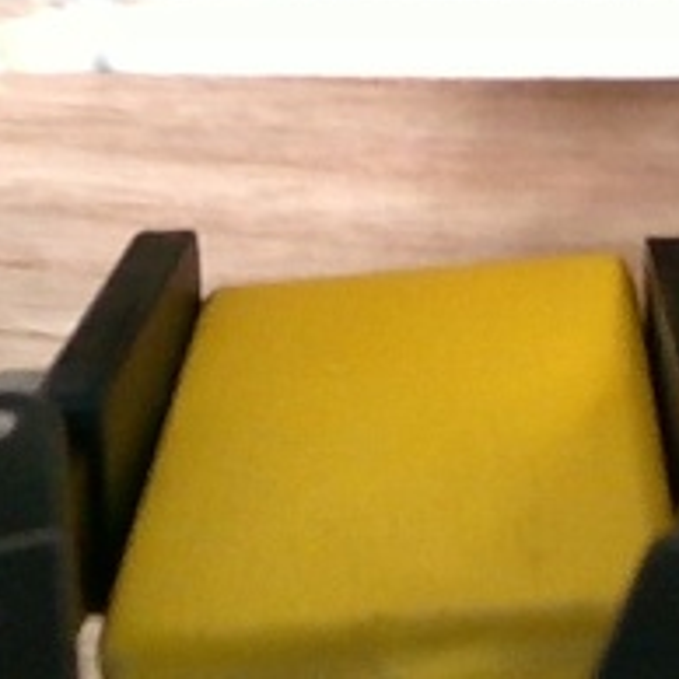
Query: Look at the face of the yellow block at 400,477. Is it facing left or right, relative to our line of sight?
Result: left
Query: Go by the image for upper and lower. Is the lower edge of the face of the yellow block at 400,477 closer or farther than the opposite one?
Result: closer
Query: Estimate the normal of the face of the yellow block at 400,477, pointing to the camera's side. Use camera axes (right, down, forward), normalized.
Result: [-0.12, -0.78, -0.62]
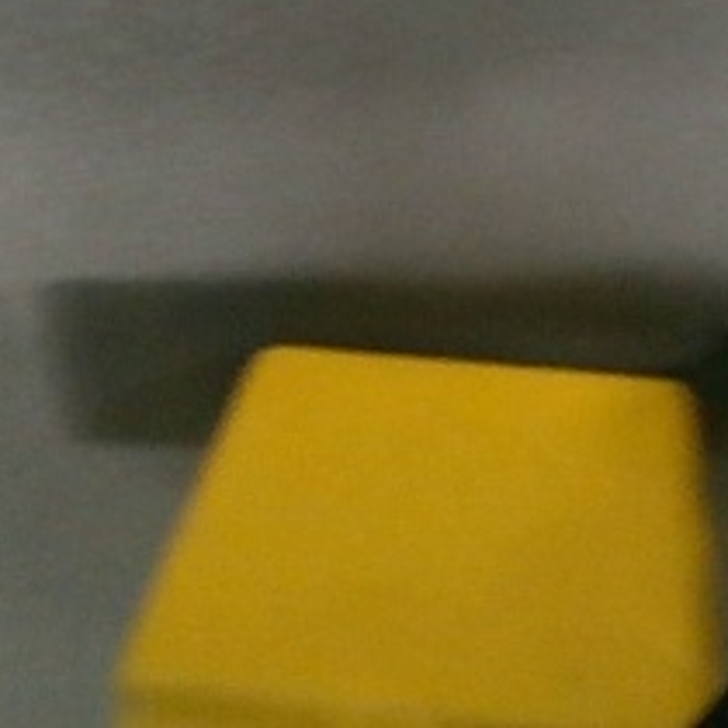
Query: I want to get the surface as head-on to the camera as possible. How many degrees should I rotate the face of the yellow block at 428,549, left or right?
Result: turn it 1° left
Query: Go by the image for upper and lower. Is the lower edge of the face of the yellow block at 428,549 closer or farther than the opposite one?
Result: closer
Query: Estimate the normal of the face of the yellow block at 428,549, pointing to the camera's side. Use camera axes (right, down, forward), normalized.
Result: [-0.01, -0.83, -0.55]
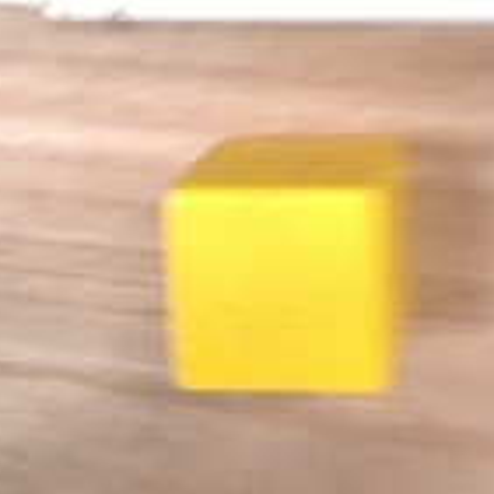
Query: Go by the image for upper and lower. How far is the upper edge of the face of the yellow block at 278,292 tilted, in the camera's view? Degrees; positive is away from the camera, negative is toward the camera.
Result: -23
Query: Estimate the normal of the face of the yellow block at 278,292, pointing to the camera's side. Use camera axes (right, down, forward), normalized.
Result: [-0.21, 0.36, -0.91]
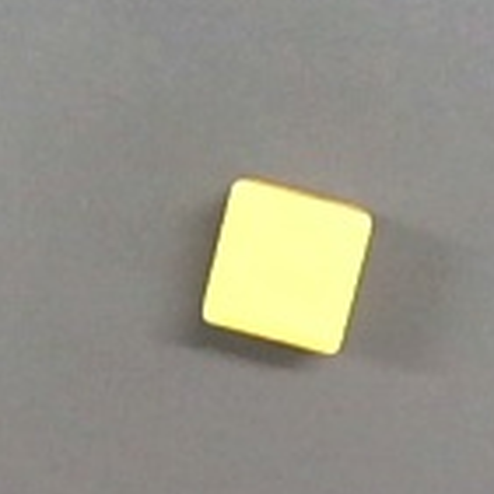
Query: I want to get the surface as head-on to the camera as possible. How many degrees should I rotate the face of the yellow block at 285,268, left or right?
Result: turn it 1° right
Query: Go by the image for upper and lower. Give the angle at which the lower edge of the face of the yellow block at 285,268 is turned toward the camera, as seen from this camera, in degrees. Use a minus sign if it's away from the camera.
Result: -2
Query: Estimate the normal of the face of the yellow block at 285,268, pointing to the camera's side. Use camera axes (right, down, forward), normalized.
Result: [-0.05, 0.03, -1.00]
